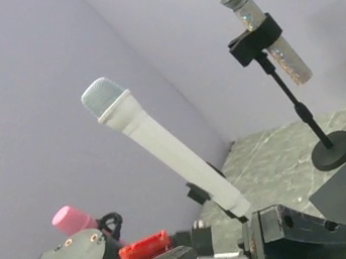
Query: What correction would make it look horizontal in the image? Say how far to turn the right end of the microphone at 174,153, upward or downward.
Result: Turn it 38° upward.
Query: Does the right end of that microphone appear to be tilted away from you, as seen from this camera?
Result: Yep.
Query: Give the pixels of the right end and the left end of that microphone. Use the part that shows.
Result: 249,212 and 89,86
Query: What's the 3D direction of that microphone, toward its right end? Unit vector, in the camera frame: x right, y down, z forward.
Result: [0.76, 0.64, 0.12]
